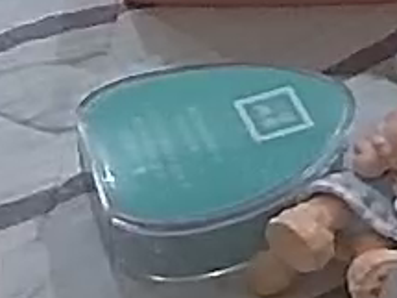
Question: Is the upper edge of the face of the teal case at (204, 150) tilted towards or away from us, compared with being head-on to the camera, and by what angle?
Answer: 35° away from us

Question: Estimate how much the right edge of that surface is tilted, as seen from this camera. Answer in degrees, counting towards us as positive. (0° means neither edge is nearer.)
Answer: 0

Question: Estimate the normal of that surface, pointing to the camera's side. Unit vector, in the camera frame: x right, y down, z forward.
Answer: (0.00, -0.57, -0.82)

